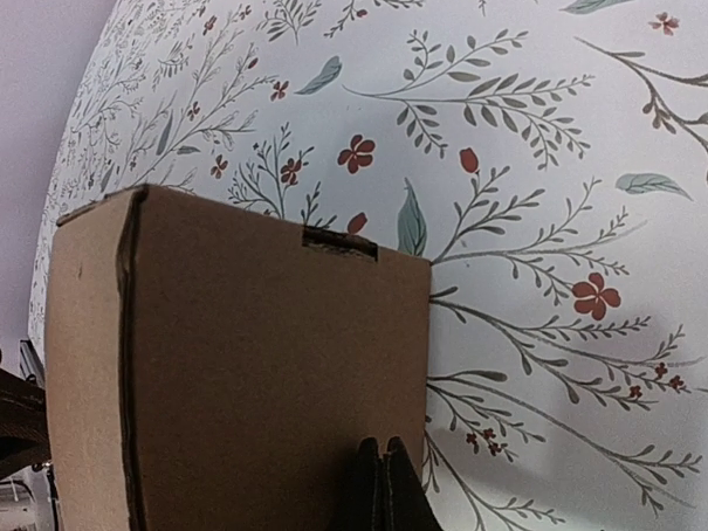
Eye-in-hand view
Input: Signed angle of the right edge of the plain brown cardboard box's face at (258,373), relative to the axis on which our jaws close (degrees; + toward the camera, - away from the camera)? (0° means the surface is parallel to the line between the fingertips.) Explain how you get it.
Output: Normal (right, down, forward): [0.80, -0.03, -0.60]
Line between the fingertips: [1.00, -0.02, -0.06]
Result: -57
